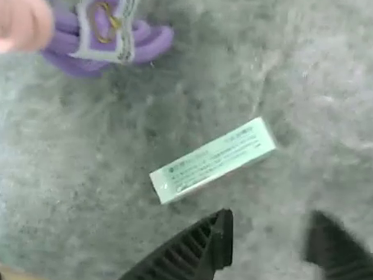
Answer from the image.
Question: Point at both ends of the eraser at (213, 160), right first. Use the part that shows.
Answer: (270, 131) and (154, 191)

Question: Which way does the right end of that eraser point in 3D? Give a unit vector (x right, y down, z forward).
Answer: x=0.78, y=-0.44, z=-0.45

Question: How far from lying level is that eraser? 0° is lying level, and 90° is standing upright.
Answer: 8°

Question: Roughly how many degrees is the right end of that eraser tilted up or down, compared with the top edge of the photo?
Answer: 28° up

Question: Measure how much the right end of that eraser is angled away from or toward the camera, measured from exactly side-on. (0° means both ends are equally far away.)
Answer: 25° toward

